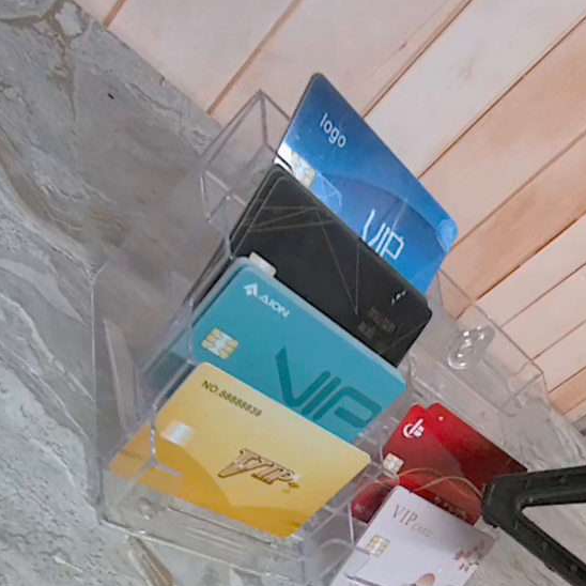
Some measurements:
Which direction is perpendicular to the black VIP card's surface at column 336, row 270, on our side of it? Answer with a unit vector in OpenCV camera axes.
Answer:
[0.41, -0.02, -0.91]
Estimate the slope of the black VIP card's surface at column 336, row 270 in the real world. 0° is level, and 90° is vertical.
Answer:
44 degrees
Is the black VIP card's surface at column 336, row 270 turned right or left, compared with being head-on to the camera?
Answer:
right
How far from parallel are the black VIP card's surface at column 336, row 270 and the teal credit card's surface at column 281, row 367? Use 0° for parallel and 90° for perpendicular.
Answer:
30 degrees
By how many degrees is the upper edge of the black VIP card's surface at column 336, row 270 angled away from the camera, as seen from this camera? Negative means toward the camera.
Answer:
3
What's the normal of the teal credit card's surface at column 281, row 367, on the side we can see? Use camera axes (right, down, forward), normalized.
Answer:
[0.21, 0.45, -0.87]
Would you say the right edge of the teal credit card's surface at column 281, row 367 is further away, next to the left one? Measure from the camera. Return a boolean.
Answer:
true
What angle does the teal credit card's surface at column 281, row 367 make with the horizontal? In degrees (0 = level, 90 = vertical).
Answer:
73 degrees
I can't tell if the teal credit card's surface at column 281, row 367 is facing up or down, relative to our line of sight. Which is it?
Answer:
down
